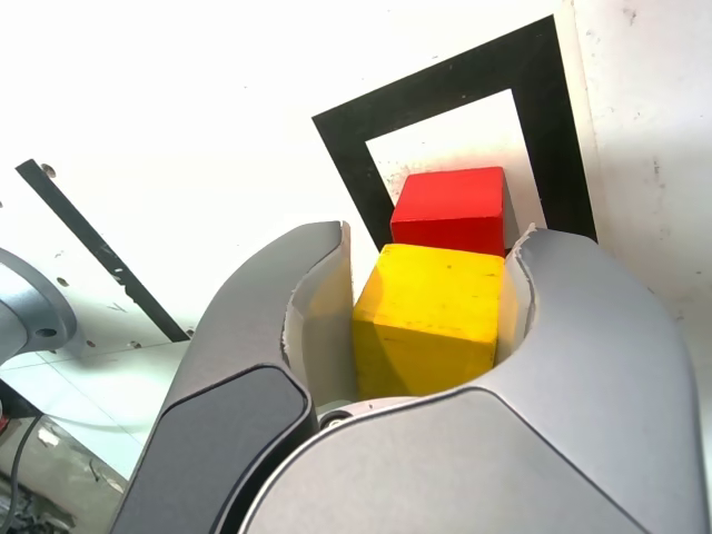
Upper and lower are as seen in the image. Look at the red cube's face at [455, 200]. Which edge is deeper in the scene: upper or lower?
Upper.
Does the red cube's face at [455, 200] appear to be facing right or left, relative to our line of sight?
Left.
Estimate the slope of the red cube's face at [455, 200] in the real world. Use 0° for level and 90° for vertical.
88 degrees.
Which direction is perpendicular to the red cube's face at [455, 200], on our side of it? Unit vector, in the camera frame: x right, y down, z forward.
[-0.24, -0.78, -0.58]
